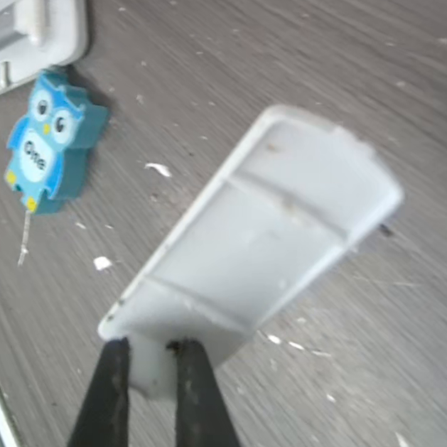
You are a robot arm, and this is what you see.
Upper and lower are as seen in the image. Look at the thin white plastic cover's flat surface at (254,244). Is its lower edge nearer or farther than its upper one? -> Farther.
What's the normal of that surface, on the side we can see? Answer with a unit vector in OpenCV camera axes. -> (-0.04, 0.63, -0.78)
